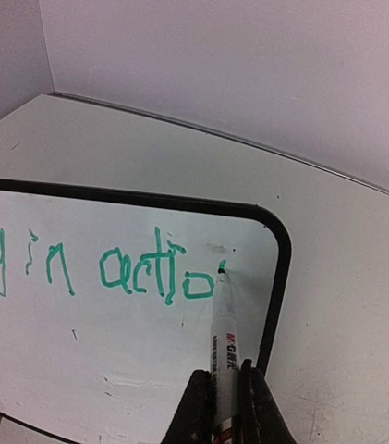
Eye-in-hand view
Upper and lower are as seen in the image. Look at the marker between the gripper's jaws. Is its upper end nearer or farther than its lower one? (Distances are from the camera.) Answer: Farther.
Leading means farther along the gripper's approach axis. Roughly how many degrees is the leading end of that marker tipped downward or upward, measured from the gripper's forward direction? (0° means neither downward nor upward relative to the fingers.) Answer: Downward by 6°.
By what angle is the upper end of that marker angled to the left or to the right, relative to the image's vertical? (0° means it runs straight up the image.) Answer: To the left by 2°.
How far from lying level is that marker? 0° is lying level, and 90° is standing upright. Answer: 27°.
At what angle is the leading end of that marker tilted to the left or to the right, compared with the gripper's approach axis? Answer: To the left by 1°.
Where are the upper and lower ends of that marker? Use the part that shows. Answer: column 221, row 268 and column 228, row 443
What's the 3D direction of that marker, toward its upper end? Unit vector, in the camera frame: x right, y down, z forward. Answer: x=0.06, y=-0.34, z=0.94
